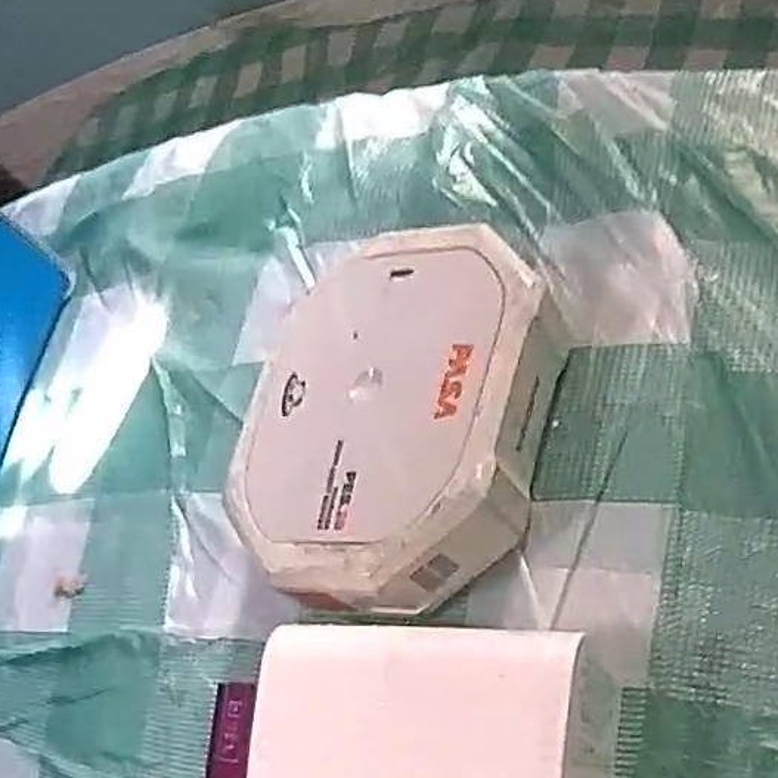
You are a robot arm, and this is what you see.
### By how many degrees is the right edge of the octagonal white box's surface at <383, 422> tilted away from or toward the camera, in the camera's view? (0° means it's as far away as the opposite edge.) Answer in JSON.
{"direction": "toward", "degrees": 30}

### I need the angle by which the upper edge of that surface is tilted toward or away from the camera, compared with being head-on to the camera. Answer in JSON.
{"direction": "away", "degrees": 29}

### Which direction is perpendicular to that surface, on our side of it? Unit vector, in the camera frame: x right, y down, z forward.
[-0.44, -0.47, -0.77]

